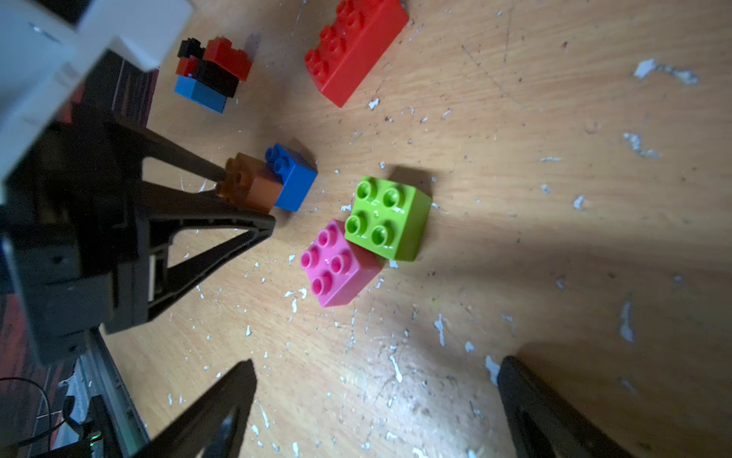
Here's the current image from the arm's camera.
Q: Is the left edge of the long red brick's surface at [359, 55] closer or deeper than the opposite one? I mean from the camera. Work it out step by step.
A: Normal (right, down, forward): x=0.40, y=0.76, z=-0.52
Result: Closer.
